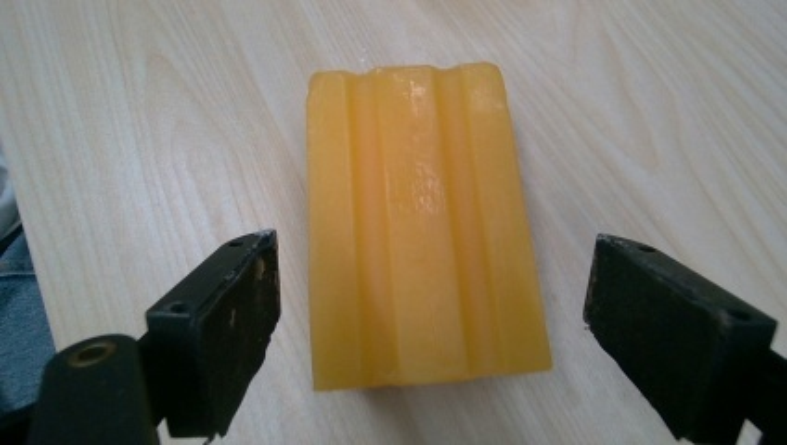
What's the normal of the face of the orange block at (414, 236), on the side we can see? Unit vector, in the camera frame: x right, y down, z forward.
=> [0.02, -0.23, -0.97]
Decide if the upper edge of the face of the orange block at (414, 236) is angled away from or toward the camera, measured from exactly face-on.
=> away
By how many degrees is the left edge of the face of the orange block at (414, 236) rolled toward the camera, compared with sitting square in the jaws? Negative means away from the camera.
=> 1
